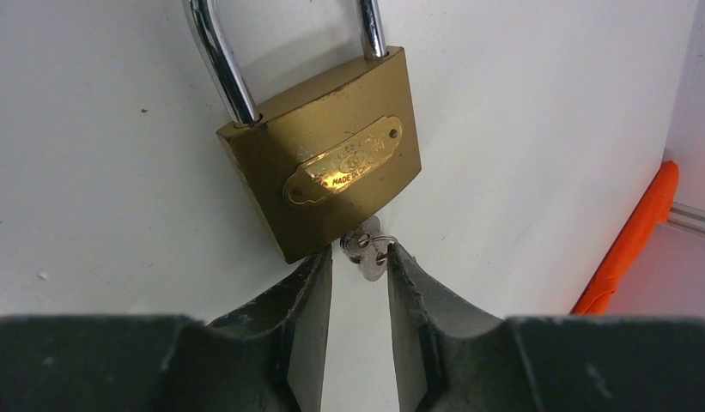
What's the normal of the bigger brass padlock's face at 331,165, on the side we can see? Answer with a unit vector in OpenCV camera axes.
x=0.58, y=0.39, z=-0.72
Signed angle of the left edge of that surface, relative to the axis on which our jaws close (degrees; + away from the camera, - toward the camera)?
-37
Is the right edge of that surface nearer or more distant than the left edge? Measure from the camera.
More distant
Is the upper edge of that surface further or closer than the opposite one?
Closer
